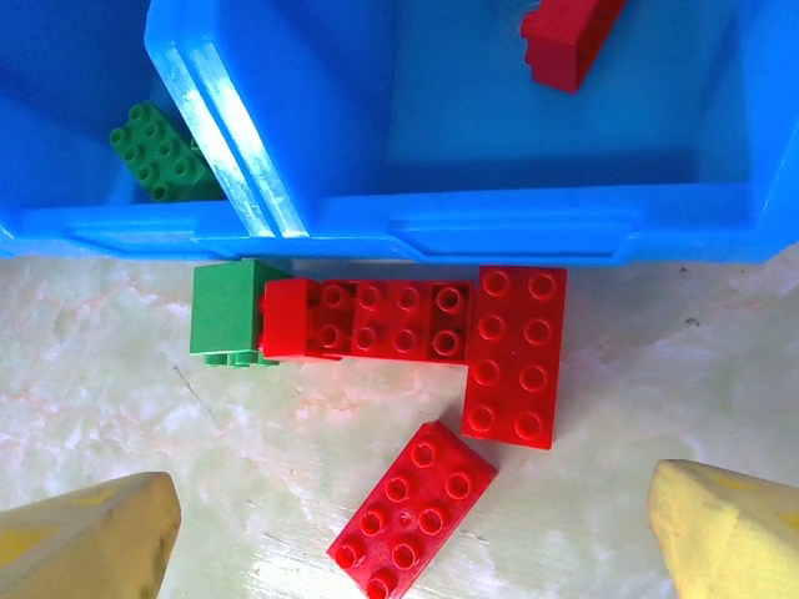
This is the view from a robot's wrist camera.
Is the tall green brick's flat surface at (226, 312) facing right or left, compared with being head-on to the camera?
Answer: left
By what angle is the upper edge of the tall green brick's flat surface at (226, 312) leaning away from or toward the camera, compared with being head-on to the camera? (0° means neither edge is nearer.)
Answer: 11 deg away from the camera
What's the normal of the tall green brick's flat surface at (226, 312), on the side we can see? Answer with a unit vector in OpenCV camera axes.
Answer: x=-0.33, y=-0.17, z=-0.93
